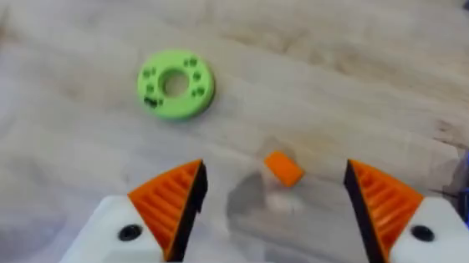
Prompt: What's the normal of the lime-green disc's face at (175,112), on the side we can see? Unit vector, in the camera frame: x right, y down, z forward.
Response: [-0.14, -0.19, -0.97]

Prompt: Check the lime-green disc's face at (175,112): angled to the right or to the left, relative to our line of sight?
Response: left

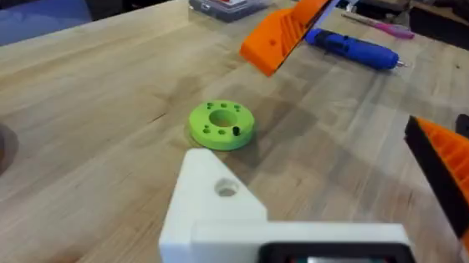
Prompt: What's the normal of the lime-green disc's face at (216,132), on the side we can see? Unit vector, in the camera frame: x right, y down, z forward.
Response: [0.08, -0.74, -0.67]

